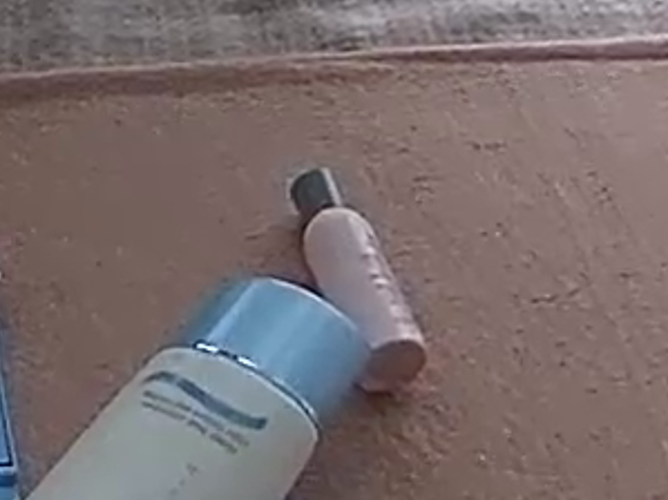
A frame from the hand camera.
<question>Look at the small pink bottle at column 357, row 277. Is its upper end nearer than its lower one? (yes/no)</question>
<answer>no</answer>
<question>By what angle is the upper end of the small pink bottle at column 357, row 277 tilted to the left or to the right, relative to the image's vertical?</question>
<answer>to the left by 29 degrees</answer>
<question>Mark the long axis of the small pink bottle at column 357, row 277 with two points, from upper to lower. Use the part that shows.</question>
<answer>column 298, row 173 and column 416, row 381</answer>
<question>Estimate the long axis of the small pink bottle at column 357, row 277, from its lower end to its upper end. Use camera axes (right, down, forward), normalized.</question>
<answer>(-0.36, -0.64, 0.67)</answer>
